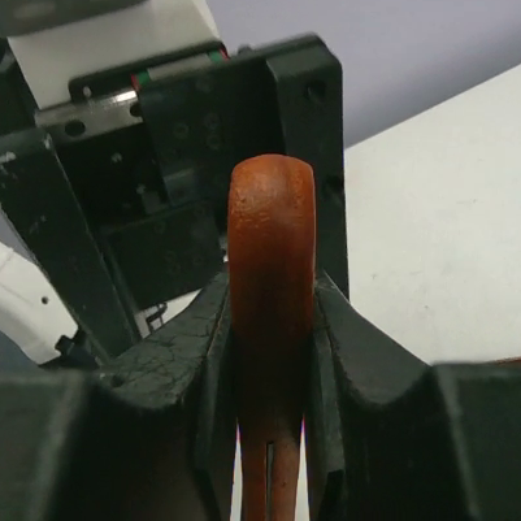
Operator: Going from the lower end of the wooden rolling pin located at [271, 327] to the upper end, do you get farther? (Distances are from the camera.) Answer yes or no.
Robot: No.
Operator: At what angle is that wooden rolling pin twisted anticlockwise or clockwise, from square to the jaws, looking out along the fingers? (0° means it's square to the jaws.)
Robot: 0°.
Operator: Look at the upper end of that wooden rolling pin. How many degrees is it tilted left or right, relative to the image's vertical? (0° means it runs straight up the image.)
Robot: 0°.
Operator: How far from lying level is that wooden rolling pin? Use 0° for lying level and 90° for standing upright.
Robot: 65°.
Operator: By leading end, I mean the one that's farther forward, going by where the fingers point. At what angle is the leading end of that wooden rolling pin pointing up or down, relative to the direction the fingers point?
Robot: 63° up.
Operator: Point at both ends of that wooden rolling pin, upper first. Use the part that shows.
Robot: [271, 155] and [272, 520]
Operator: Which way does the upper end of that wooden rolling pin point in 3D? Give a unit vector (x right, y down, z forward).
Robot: (-0.01, -0.88, -0.48)
